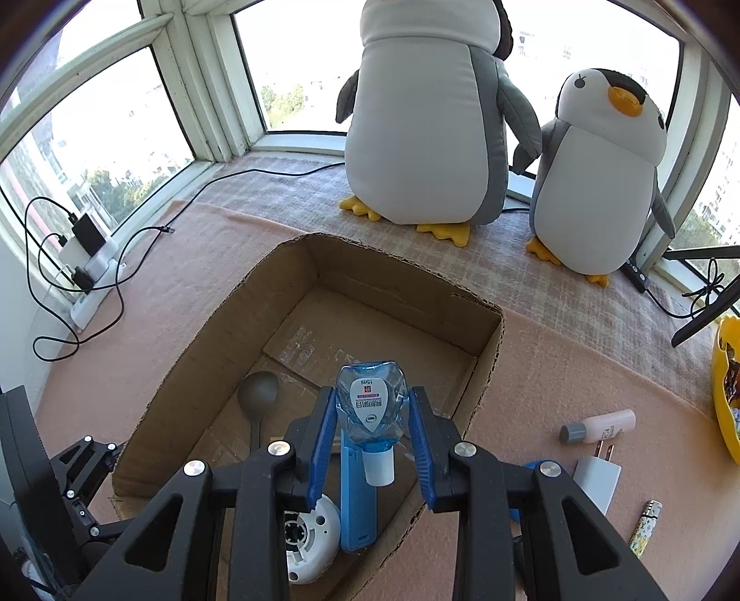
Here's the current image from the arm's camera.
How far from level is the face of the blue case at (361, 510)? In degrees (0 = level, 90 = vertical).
61 deg.
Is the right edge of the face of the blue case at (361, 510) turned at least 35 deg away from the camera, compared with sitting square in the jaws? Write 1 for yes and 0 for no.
1
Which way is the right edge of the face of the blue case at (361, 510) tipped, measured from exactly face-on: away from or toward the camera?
Away.
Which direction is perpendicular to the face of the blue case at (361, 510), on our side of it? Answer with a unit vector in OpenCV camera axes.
[0.83, -0.36, -0.43]
